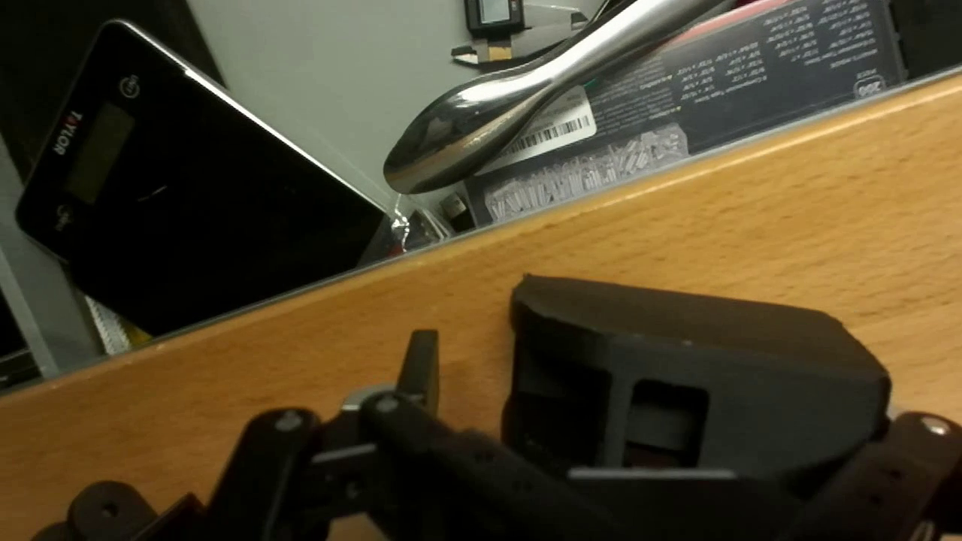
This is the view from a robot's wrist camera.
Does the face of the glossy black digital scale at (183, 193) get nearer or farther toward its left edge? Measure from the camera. farther
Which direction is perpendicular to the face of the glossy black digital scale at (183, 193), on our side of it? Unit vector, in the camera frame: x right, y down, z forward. (-0.15, 0.19, -0.97)
